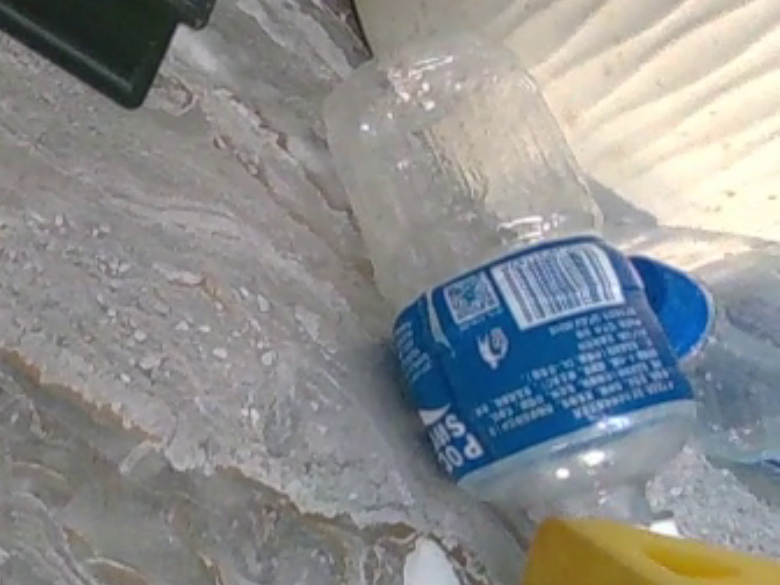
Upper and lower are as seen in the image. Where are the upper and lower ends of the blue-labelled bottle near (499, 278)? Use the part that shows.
(401, 49) and (607, 533)

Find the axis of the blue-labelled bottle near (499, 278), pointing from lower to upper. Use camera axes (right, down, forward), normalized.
x=-0.31, y=-0.90, z=0.30

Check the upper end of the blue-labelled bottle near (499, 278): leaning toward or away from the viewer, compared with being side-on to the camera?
Away.

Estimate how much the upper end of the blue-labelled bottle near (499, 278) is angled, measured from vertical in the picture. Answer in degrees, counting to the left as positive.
23

